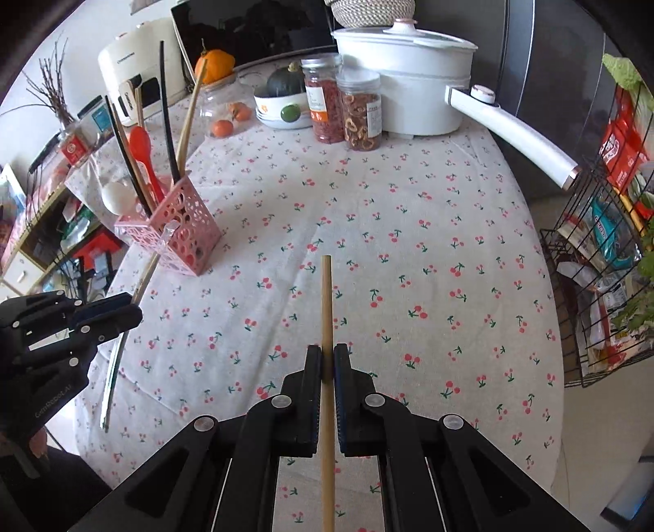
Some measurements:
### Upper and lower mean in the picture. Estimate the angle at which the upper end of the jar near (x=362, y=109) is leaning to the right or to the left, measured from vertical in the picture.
Left by 4 degrees

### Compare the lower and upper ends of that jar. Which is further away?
Lower

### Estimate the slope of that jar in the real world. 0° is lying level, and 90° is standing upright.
89 degrees

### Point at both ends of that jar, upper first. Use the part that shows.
(x=358, y=67) and (x=364, y=151)

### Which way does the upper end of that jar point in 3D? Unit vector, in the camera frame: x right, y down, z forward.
x=-0.14, y=-0.53, z=-0.84

